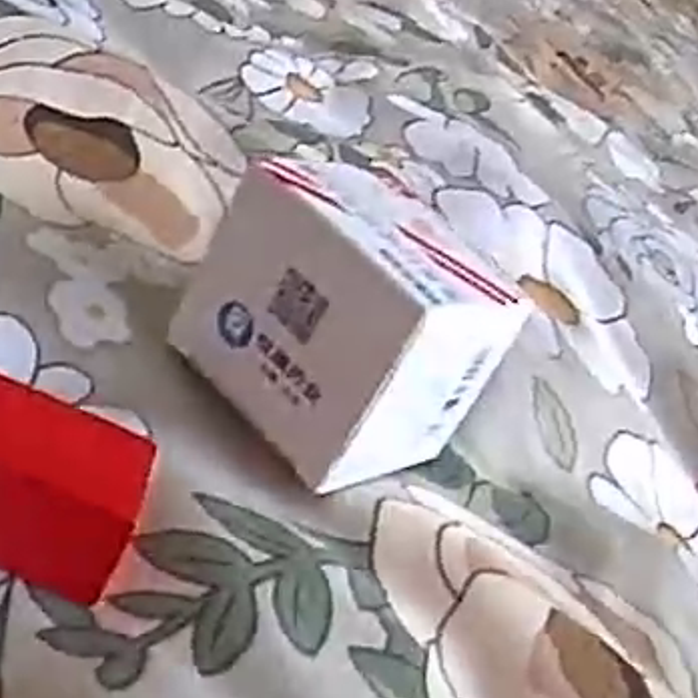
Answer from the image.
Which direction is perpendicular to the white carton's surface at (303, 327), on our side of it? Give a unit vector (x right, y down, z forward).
[-0.46, 0.04, -0.88]

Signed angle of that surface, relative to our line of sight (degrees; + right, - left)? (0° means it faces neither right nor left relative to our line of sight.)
-30

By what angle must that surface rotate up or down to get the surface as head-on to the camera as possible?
turn it up by 2°

